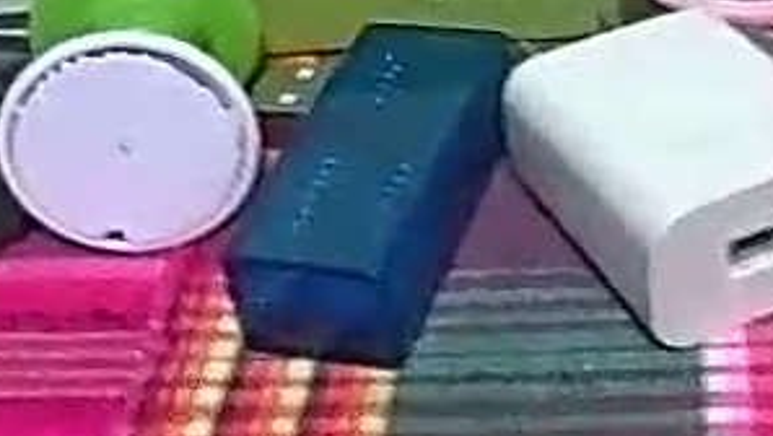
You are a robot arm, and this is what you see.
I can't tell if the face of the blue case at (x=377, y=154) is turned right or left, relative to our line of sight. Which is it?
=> Left.
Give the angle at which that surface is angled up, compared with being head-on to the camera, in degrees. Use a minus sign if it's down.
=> 52
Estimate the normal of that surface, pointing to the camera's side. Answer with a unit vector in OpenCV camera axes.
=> (-0.13, -0.76, -0.64)
